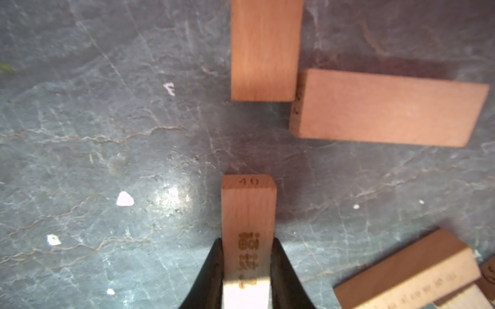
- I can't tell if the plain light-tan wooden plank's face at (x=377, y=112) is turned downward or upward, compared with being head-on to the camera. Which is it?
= down
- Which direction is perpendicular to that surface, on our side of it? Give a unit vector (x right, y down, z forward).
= (0.07, 0.31, -0.95)
